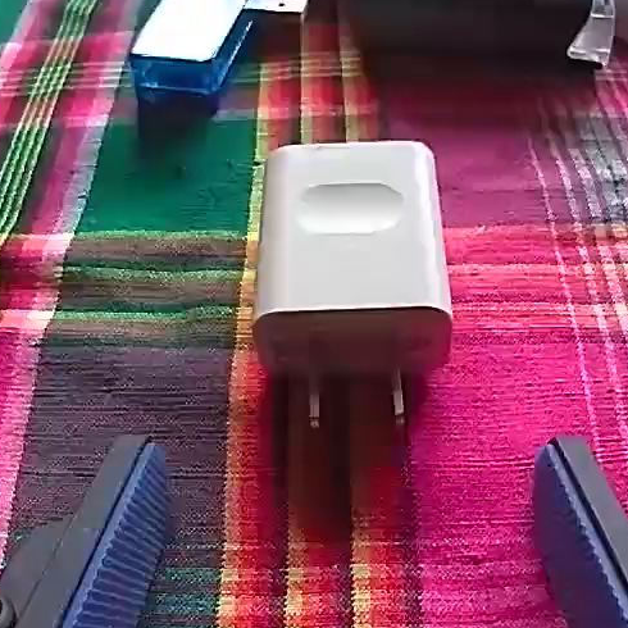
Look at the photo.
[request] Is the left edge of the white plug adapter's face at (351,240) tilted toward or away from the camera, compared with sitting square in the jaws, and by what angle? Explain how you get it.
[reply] Normal (right, down, forward): [-0.09, -0.57, -0.82]
Line between the fingertips: [1.00, 0.01, -0.03]
Result: Away from the camera by 4 degrees
